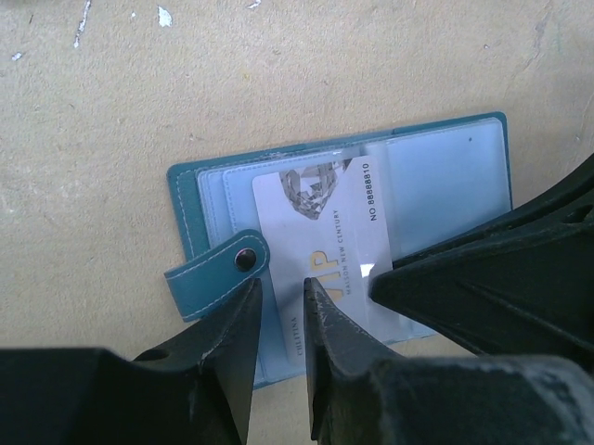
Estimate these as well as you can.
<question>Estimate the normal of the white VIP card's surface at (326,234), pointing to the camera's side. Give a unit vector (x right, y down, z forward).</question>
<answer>(0.21, 0.12, -0.97)</answer>
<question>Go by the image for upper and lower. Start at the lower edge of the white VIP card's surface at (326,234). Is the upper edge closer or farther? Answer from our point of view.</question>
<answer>closer</answer>
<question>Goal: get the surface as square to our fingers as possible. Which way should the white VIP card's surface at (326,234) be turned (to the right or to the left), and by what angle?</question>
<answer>turn it to the left by 15°</answer>
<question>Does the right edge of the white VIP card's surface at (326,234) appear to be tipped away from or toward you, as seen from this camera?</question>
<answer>away from me</answer>
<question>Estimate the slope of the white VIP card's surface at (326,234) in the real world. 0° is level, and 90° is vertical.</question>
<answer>4°</answer>
